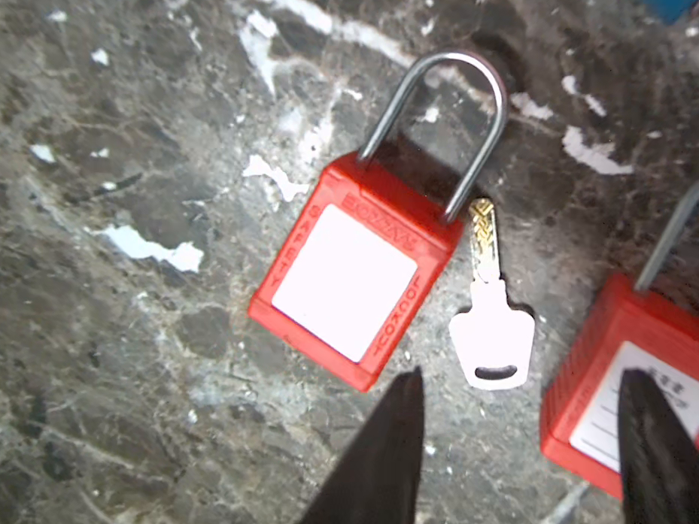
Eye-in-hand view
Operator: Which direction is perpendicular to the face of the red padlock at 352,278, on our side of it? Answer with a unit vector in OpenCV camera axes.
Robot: (-0.34, 0.35, -0.87)
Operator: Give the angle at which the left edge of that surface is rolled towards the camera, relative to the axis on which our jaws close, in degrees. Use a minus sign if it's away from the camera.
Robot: -3
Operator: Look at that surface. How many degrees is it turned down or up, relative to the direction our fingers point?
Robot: up by 21 deg
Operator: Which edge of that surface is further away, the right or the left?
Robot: the left edge
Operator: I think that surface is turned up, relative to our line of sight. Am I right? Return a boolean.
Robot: false
